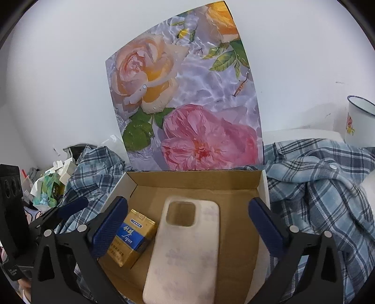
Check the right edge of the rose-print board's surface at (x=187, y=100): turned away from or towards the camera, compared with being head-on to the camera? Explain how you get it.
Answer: Normal (right, down, forward): (-0.40, 0.36, -0.85)
Result: towards
